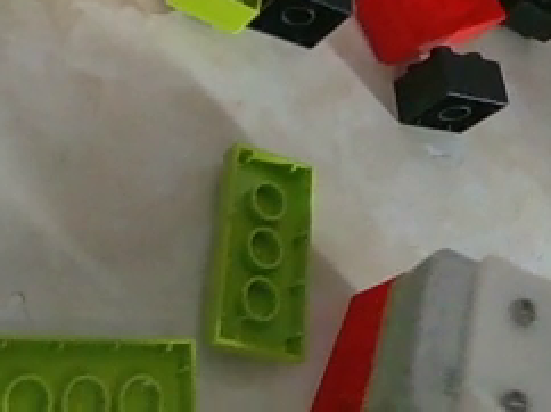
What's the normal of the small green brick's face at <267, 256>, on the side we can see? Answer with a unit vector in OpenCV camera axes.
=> [0.47, -0.31, -0.83]
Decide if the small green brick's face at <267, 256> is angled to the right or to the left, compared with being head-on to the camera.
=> right
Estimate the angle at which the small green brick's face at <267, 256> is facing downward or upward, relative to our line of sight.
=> up by 18°
